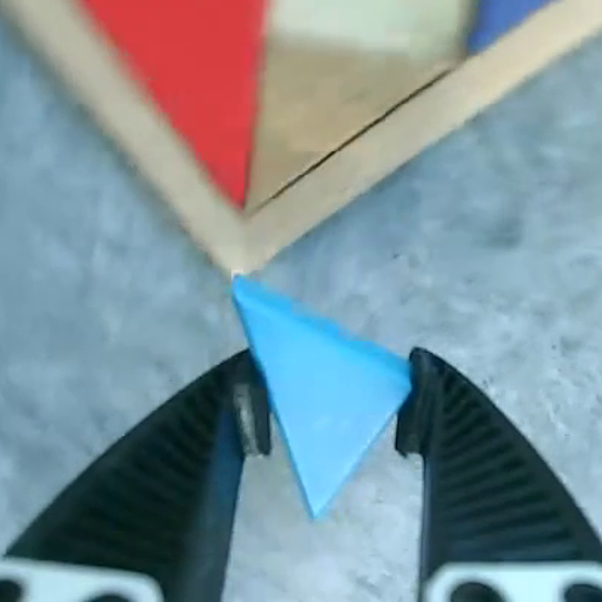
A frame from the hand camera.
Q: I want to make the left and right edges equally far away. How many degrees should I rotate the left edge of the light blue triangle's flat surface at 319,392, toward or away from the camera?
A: turn it 2 deg away from the camera
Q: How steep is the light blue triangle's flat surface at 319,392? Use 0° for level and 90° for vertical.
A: 27 deg
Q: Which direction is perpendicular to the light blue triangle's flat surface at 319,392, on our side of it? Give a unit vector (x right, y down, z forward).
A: x=0.00, y=-0.03, z=-1.00
